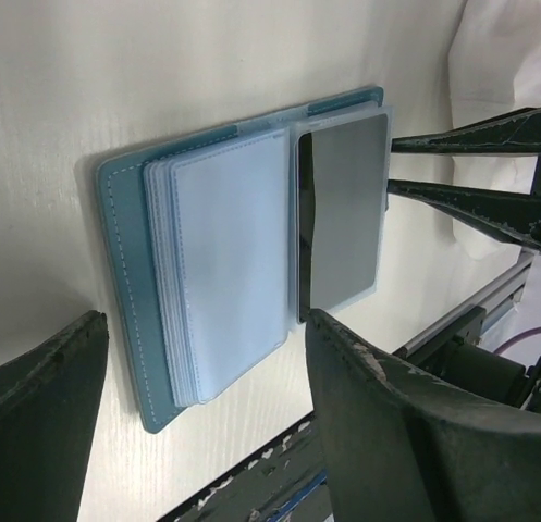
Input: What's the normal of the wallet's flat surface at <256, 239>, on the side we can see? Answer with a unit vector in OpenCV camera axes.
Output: x=0.72, y=0.29, z=-0.63
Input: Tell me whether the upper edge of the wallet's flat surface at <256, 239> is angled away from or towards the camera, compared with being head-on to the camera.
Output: Towards
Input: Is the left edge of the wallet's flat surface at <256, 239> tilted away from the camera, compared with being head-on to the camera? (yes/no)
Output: No
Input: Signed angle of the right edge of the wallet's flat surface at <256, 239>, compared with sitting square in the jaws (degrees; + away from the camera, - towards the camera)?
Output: 39
